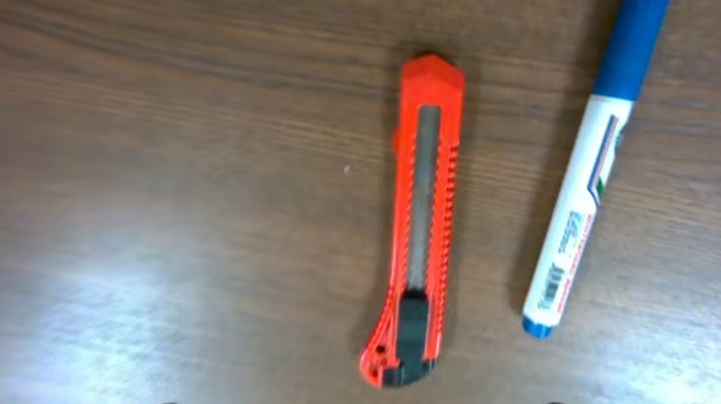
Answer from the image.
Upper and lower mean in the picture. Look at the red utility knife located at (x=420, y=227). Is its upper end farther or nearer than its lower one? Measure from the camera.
nearer
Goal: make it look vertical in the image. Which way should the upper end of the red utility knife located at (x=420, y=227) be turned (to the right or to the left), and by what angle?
turn it 5° left
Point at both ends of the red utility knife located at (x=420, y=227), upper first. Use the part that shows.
(x=435, y=55) and (x=405, y=391)
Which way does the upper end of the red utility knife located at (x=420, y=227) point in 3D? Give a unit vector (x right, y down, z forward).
(0.04, -0.97, -0.22)
